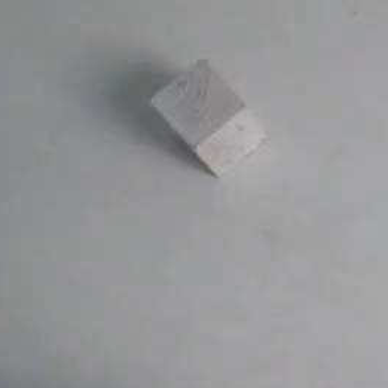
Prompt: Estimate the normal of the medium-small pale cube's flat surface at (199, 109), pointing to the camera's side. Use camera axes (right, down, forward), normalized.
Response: [-0.34, -0.35, -0.87]

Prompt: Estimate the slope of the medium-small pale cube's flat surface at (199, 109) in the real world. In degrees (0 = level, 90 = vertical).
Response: 1 deg.

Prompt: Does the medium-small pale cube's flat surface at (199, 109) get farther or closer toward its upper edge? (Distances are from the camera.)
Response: Farther.

